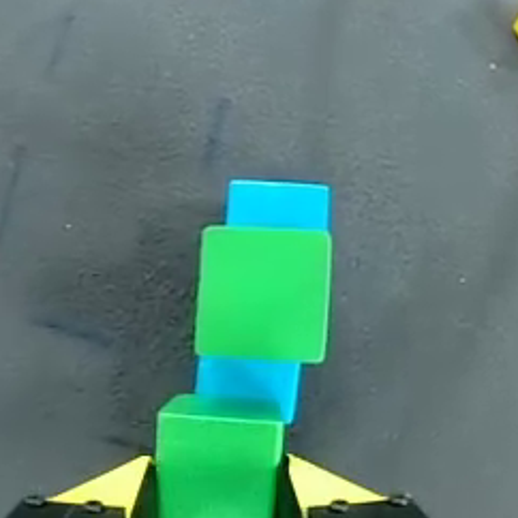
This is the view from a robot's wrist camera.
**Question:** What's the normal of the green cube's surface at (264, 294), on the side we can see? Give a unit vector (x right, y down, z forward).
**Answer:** x=-0.05, y=-0.10, z=-0.99

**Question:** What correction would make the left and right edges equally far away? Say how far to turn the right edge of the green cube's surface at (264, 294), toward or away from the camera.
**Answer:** Turn it 2 deg away from the camera.

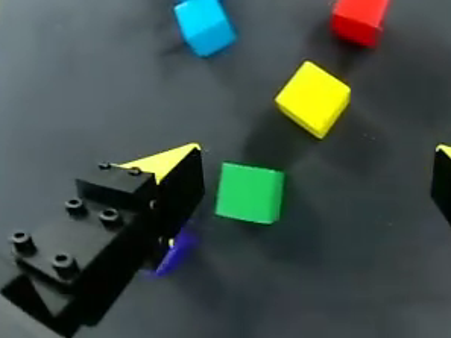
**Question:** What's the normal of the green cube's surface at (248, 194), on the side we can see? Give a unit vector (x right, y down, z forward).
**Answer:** x=-0.32, y=-0.10, z=-0.94

